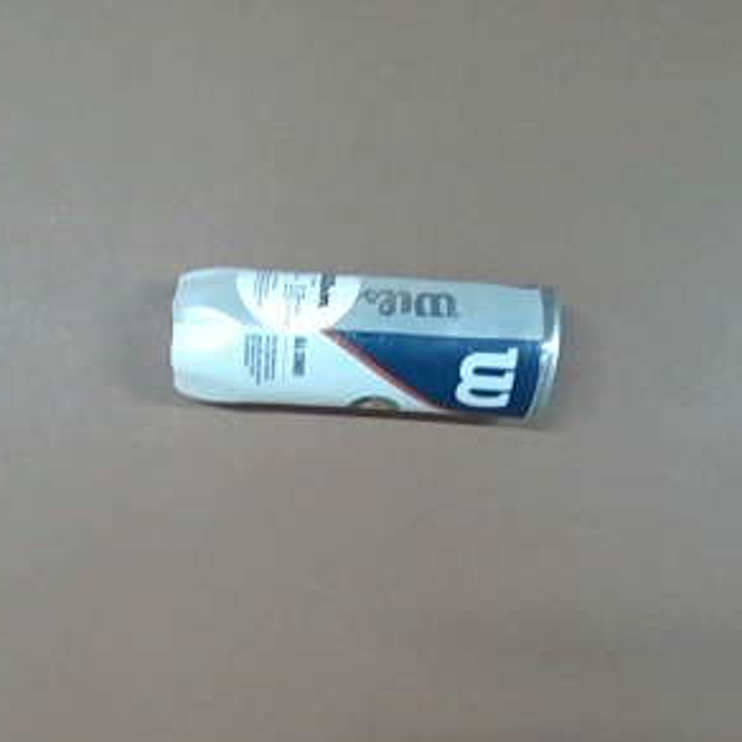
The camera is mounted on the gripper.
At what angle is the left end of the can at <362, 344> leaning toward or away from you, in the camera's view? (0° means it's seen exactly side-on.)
3° toward

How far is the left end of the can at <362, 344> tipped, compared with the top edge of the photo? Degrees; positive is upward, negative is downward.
5

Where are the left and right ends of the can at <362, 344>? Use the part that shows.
<172, 327> and <557, 362>

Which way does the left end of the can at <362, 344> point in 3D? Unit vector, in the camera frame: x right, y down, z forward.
x=-0.99, y=-0.10, z=-0.07

